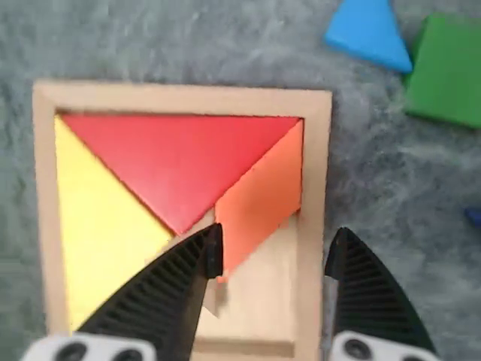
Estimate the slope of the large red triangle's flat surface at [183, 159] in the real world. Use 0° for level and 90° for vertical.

2°

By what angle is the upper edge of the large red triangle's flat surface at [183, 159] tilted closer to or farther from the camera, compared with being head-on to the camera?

3° closer to the camera

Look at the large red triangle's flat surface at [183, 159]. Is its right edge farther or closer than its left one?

closer

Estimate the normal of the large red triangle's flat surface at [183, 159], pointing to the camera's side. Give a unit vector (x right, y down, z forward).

(-0.10, 0.11, -0.99)

